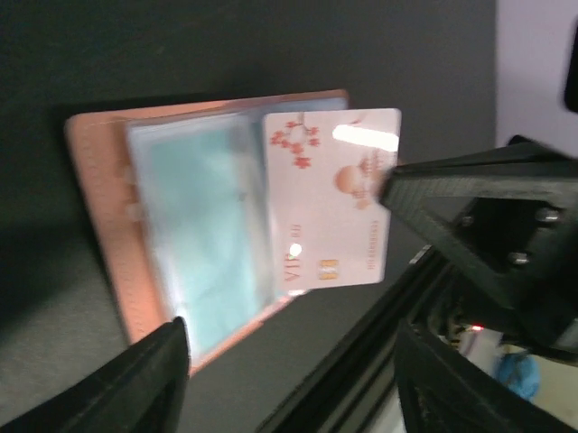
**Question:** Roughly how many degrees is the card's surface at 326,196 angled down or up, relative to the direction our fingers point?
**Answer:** Down by 2 deg

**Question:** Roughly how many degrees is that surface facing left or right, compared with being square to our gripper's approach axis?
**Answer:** Right by 4 deg

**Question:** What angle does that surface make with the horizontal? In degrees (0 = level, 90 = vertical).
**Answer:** 49 deg

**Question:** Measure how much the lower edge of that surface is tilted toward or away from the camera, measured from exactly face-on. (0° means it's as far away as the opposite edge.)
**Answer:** Away by 24 deg

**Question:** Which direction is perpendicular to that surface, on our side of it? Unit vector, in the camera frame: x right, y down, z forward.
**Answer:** (0.06, 0.46, -0.89)

